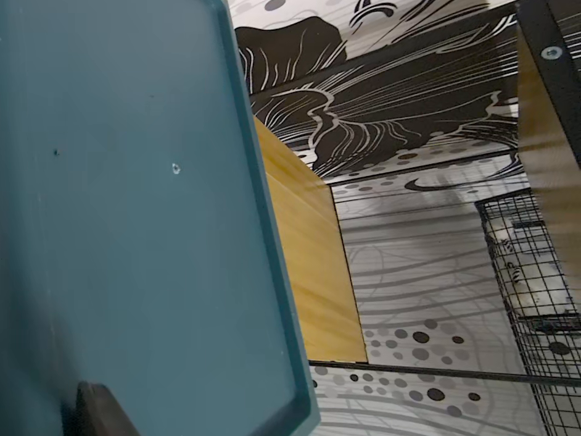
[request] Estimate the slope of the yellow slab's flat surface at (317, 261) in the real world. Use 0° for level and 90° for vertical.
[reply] 1°
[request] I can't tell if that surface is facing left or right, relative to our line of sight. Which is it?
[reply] Right
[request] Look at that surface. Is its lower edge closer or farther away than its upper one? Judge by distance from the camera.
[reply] Closer
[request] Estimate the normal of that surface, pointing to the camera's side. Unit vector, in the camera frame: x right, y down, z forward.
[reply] x=0.95, y=-0.19, z=-0.24
